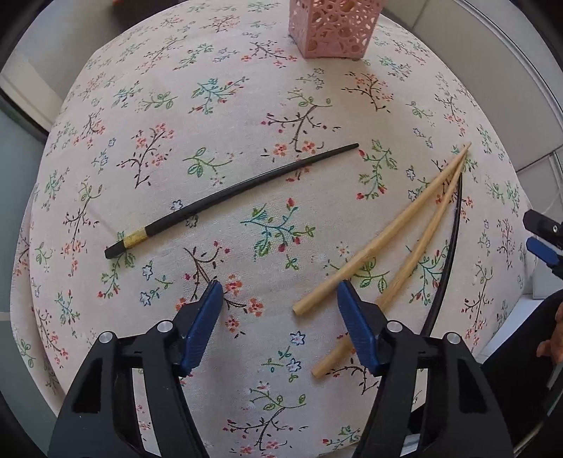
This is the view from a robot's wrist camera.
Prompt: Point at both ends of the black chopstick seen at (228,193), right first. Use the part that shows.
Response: (358,144) and (105,256)

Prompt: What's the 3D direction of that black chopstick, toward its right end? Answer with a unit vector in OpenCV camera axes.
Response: (0.91, -0.40, 0.13)

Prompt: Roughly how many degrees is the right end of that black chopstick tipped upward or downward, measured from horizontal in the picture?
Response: up by 24 degrees

